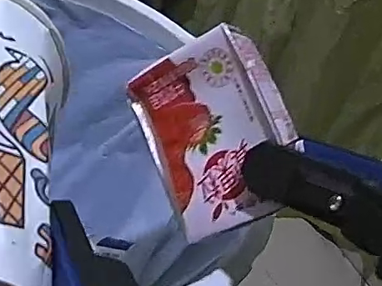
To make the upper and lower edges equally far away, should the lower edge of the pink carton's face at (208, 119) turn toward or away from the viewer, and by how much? Turn it 13 degrees toward the viewer
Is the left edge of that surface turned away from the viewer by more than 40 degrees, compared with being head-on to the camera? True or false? False
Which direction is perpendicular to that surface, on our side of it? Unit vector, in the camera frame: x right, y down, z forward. [-0.38, 0.25, -0.89]
